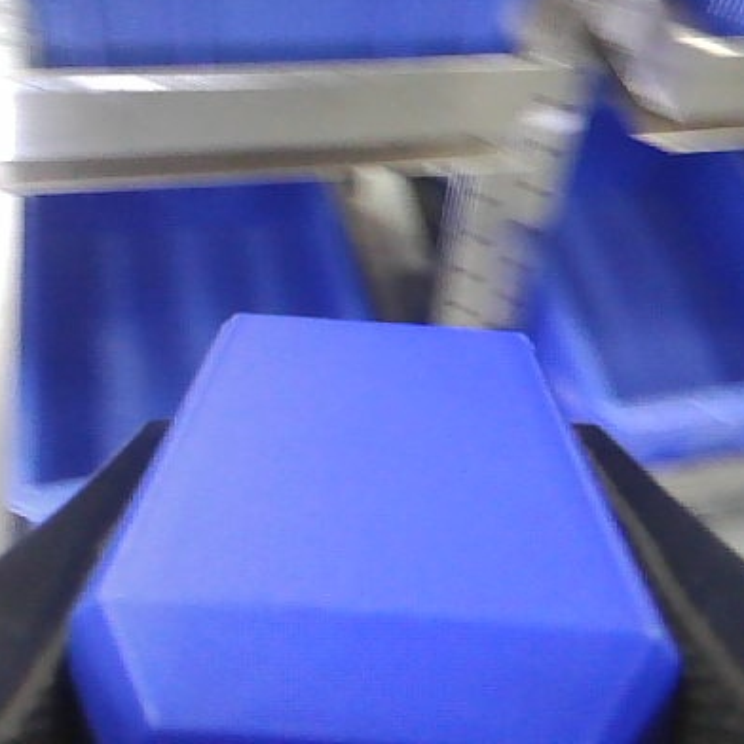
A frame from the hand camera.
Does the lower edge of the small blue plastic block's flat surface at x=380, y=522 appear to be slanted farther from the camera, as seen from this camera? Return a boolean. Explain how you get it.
Normal (right, down, forward): (0.05, -0.89, -0.46)
Result: false
